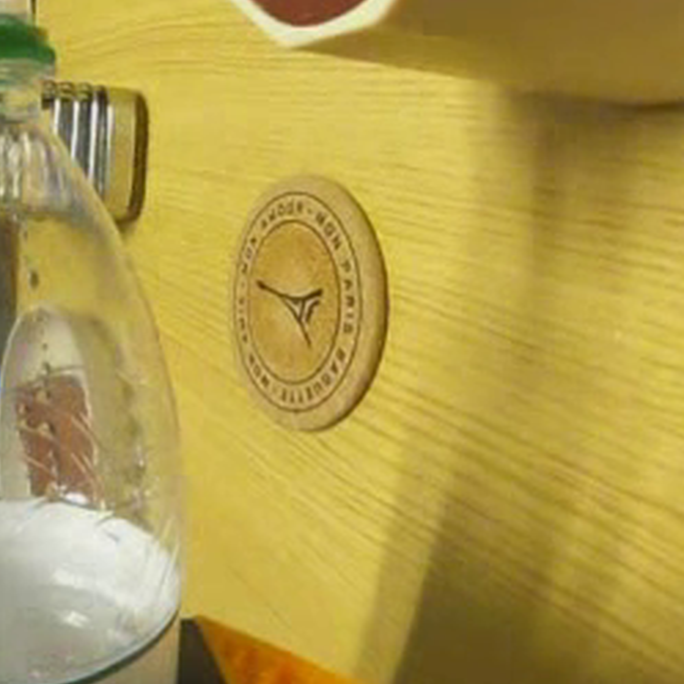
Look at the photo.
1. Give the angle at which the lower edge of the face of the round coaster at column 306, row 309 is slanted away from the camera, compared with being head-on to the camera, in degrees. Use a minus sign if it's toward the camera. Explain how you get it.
Normal (right, down, forward): (-0.78, -0.04, -0.62)
Result: -6
